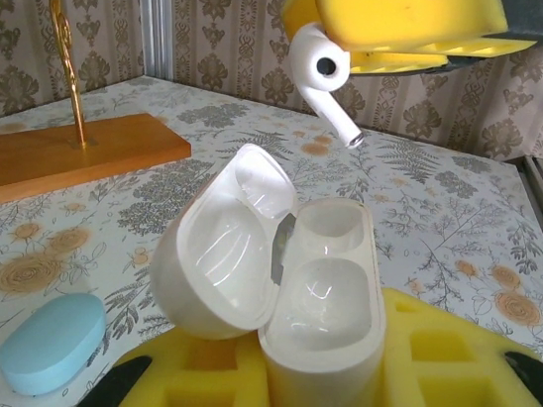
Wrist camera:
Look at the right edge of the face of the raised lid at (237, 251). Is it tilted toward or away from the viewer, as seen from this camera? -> Away.
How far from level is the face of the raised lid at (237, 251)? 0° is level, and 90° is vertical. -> 38°.
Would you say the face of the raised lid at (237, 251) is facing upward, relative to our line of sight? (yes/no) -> Yes.
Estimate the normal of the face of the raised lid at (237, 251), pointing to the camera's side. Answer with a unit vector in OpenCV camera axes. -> [0.68, -0.58, -0.46]
